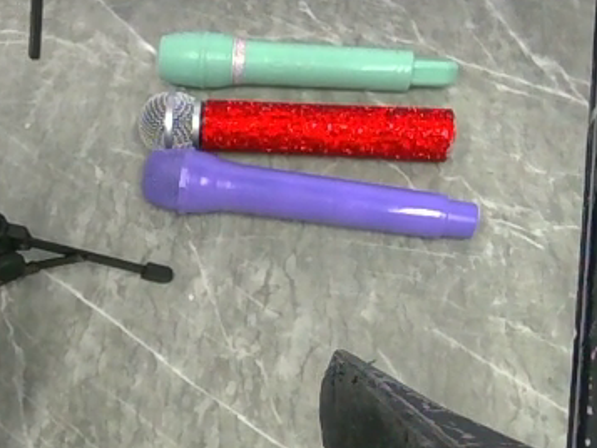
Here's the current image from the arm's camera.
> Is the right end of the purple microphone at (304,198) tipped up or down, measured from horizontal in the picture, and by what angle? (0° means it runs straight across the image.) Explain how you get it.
Ends: right (477,224); left (144,175)
Result: down by 8°
